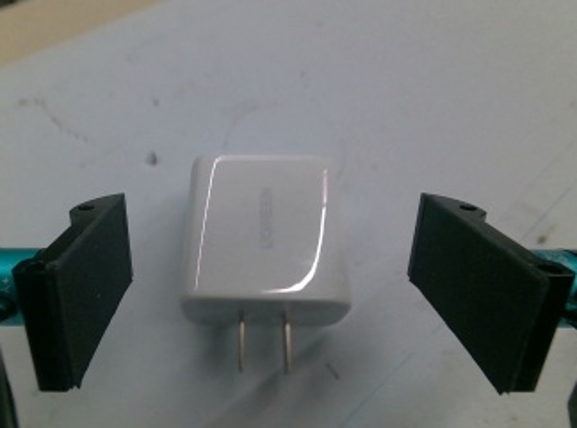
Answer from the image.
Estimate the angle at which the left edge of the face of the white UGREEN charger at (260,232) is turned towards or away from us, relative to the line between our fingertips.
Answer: 0°
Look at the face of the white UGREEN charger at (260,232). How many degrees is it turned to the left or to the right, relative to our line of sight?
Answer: to the right by 4°
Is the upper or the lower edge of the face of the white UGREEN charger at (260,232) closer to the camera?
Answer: the lower edge
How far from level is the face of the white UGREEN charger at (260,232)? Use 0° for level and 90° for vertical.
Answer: 0°
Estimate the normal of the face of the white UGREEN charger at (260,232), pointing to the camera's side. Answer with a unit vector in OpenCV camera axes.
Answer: x=0.12, y=-0.50, z=-0.86
